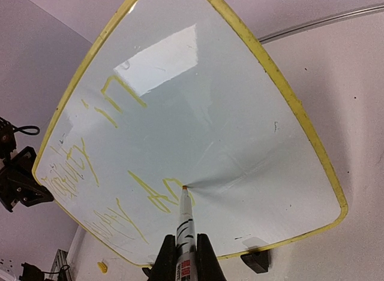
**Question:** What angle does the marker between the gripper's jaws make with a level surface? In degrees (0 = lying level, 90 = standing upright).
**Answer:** 25°

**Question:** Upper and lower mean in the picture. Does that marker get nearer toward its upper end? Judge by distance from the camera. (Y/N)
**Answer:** N

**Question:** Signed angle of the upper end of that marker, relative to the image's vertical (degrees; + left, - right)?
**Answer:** 0

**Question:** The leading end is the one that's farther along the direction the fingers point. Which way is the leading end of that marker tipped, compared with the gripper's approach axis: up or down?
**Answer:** Down

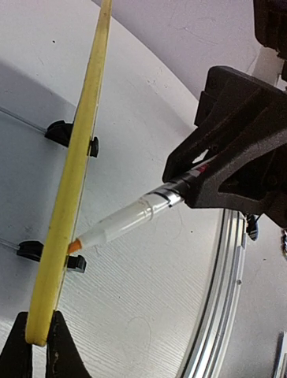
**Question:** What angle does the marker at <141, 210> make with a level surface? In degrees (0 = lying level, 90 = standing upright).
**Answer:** 19°

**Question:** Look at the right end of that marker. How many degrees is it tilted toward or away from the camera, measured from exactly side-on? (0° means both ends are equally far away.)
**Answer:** Away from the camera by 32°

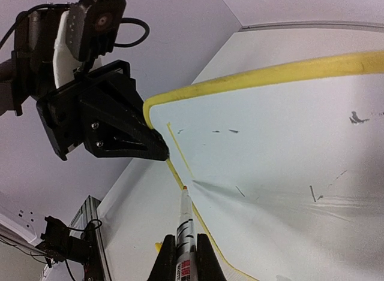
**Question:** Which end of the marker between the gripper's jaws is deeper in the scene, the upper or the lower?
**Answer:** The upper end

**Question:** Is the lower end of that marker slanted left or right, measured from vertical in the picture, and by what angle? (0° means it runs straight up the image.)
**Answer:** Left by 1°

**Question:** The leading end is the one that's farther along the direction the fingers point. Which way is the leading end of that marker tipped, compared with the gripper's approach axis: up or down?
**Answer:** Down

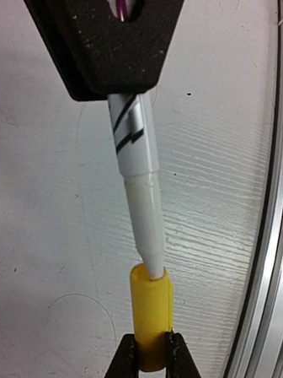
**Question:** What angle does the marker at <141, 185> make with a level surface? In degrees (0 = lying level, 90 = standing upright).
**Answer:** 24°

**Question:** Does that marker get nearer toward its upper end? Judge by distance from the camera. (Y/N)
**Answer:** Y

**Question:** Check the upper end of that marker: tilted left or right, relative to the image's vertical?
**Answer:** Left

